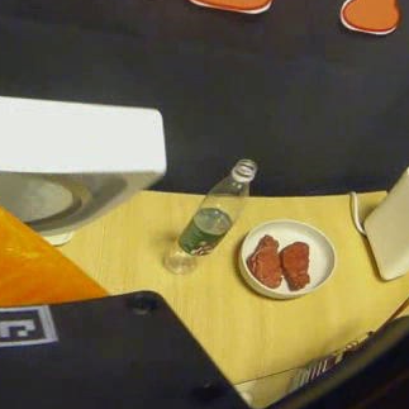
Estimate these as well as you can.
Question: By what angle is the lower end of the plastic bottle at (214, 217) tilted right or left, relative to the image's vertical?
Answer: Left by 36°

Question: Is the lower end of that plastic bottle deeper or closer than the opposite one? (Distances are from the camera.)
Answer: Deeper

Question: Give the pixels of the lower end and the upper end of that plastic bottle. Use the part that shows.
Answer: (170, 271) and (251, 160)

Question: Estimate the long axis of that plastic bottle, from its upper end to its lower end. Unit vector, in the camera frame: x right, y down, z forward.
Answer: [-0.41, 0.72, 0.55]

